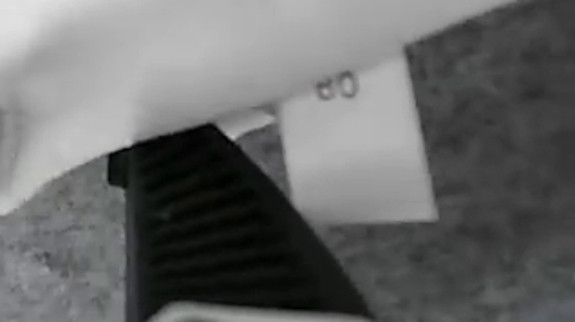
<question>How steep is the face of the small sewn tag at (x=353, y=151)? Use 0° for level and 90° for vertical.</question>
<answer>38 deg</answer>
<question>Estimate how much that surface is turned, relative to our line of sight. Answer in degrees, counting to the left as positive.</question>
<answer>-13</answer>
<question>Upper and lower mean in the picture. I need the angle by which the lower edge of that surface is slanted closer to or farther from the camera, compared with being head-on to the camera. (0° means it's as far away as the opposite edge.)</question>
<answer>7 deg farther</answer>
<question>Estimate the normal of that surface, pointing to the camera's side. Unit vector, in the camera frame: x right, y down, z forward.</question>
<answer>(0.15, 0.13, -0.98)</answer>
